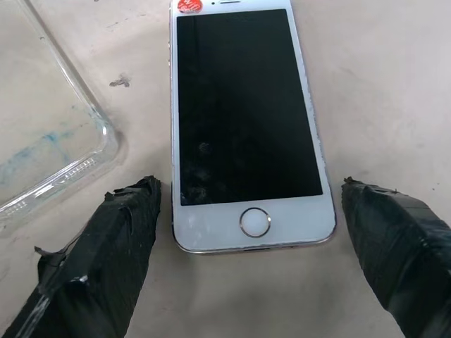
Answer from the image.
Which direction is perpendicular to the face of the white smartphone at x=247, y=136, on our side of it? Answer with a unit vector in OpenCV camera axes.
x=0.02, y=-0.32, z=-0.95
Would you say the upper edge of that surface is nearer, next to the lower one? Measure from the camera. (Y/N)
N
